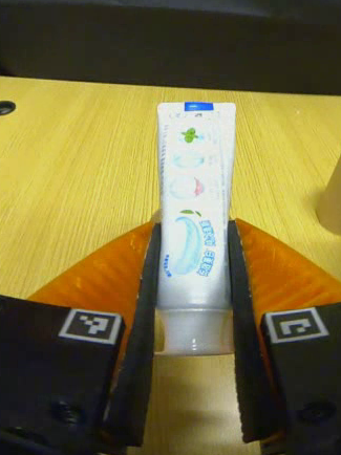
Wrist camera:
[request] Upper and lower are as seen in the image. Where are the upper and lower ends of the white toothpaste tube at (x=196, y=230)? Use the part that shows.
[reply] (x=200, y=102) and (x=192, y=355)
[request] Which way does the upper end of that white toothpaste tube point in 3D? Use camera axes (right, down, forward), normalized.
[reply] x=0.07, y=-0.97, z=0.24
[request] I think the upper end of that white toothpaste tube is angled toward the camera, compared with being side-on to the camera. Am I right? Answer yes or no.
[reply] No.
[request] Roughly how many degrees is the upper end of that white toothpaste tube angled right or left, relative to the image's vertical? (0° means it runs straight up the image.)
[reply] Right by 2 degrees.
